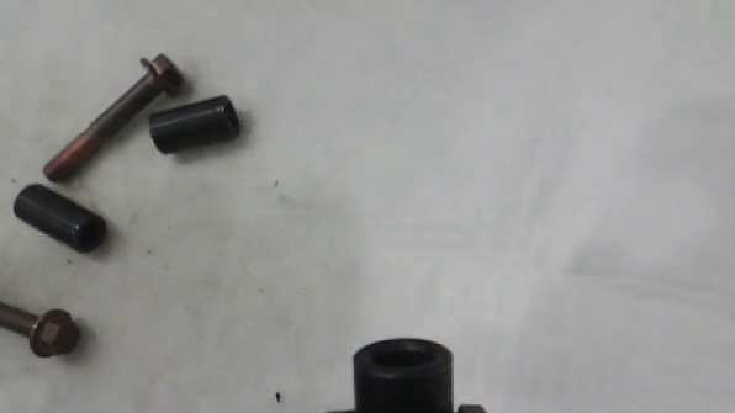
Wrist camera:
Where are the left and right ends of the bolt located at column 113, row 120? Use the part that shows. column 49, row 178 and column 174, row 64
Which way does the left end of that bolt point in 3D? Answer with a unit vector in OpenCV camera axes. x=-0.74, y=0.67, z=-0.04
